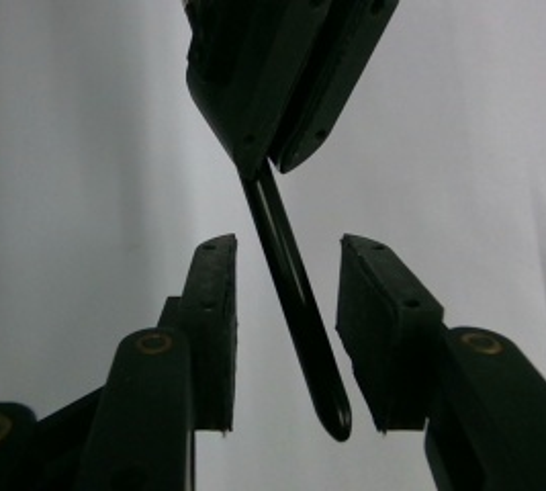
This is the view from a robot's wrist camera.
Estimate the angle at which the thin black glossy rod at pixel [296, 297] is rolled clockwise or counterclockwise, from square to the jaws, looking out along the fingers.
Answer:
20° CCW.
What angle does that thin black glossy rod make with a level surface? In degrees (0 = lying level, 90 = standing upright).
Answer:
8°.
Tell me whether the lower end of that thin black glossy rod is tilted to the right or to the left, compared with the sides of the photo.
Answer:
Right.
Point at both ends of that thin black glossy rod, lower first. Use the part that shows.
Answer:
[343, 440] and [253, 166]
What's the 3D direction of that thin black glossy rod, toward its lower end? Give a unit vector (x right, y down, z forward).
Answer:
x=0.31, y=0.94, z=-0.16
